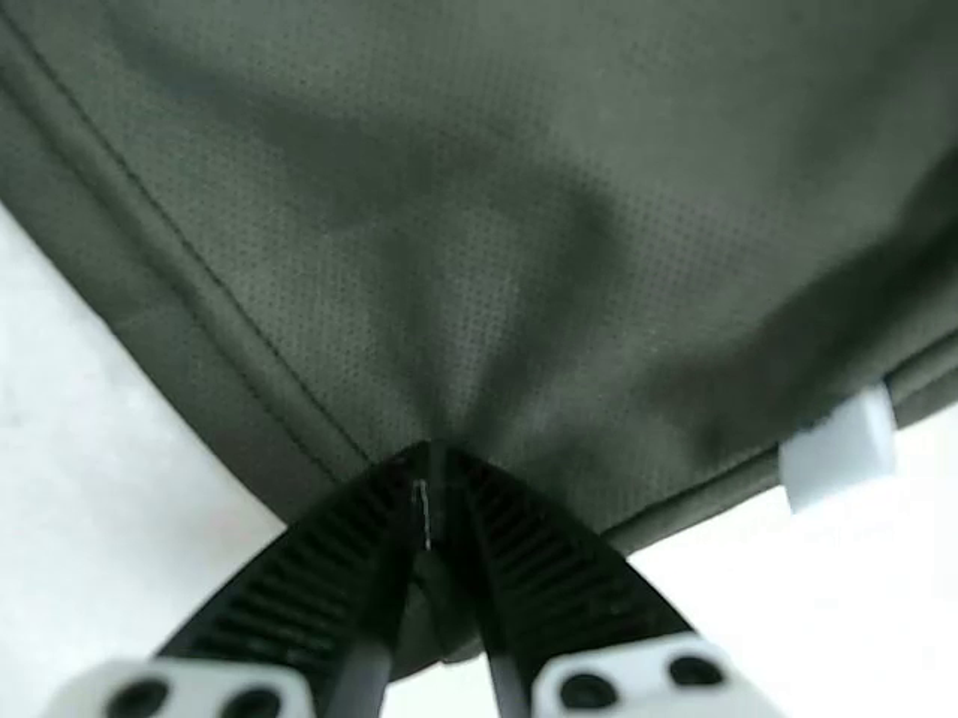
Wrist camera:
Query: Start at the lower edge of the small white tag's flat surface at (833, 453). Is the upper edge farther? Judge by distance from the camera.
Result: yes
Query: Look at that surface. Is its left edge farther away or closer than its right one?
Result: farther away
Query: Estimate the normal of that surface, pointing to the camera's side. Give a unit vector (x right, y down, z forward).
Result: x=-0.61, y=-0.29, z=-0.74
